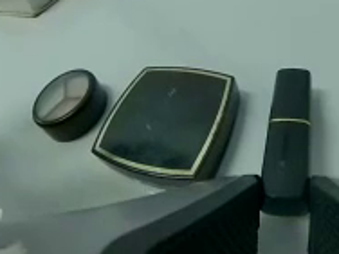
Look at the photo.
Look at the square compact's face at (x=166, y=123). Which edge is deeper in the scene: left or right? Left
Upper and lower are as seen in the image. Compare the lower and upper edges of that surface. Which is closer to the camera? Lower
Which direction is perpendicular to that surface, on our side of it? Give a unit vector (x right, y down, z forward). x=-0.37, y=-0.53, z=-0.76
